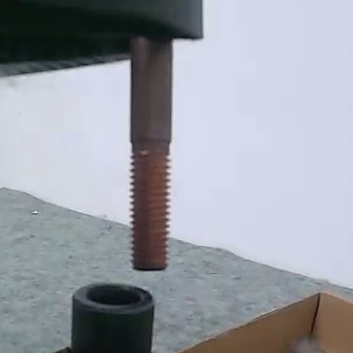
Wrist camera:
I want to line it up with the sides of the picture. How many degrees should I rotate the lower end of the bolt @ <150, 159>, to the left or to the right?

Turn it left by 1 degree

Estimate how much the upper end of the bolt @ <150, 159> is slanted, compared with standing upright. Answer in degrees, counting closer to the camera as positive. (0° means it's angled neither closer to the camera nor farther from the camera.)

-12

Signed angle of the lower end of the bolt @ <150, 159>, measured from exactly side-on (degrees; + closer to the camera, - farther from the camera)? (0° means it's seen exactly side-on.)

3

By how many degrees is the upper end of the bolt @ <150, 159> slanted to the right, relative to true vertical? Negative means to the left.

-5

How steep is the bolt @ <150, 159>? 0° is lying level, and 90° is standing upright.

77 degrees

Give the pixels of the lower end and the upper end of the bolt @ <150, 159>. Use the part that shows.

<152, 270> and <148, 38>

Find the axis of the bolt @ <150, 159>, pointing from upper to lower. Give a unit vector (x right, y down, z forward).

x=0.02, y=1.00, z=-0.02

